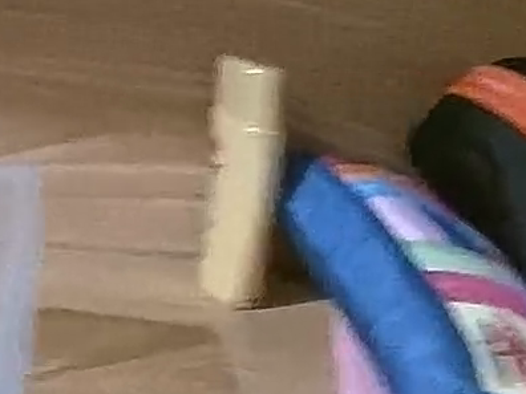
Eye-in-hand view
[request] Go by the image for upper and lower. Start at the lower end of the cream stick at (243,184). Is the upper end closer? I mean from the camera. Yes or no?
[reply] Yes.
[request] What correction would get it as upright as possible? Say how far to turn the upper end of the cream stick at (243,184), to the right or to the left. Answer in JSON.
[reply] {"turn": "none", "degrees": 0}
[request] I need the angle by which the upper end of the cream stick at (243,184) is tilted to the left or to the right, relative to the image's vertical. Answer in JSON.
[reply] {"direction": "right", "degrees": 6}
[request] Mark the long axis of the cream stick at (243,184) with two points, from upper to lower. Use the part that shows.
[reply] (252,60) and (227,309)
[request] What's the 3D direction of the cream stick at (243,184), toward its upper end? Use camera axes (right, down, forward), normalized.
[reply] [0.17, -0.94, -0.30]
